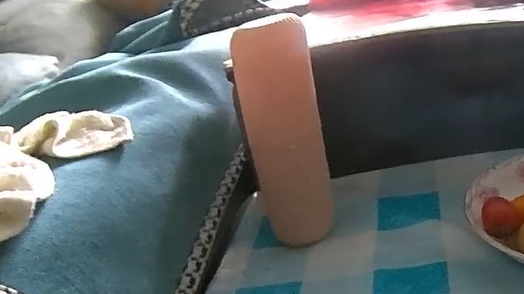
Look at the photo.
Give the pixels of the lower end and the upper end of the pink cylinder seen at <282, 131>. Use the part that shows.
<308, 243> and <263, 18>
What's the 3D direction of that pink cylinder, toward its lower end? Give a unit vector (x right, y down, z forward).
x=0.24, y=0.91, z=0.32
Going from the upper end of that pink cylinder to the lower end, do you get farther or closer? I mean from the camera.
Farther
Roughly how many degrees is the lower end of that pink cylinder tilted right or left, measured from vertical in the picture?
11 degrees right
